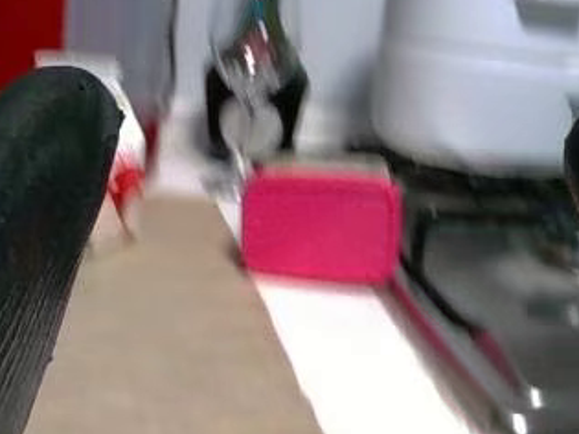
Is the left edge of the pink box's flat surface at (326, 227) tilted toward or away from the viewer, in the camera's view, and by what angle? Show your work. Normal (right, down, forward): [-0.07, 0.29, -0.95]
Result: away by 1 deg
